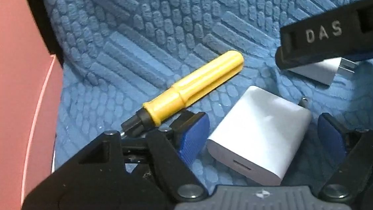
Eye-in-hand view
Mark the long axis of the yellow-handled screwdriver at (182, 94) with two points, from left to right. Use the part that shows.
(123, 134) and (242, 55)

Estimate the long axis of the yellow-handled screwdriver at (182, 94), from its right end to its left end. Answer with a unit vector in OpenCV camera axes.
(-0.80, 0.55, -0.24)

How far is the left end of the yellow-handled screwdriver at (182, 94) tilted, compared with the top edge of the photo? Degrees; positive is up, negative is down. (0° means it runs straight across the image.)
-34

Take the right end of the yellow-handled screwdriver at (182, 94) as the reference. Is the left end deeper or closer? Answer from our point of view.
Closer.

